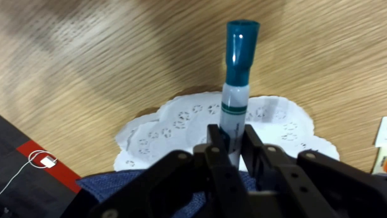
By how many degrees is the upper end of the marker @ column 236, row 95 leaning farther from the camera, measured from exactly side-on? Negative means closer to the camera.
-28
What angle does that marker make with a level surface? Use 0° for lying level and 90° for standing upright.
7°
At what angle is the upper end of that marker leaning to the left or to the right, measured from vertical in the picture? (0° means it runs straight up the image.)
6° to the right
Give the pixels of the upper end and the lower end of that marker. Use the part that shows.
column 244, row 20 and column 228, row 166
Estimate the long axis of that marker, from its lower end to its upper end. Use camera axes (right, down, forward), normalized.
x=0.00, y=-0.87, z=-0.49
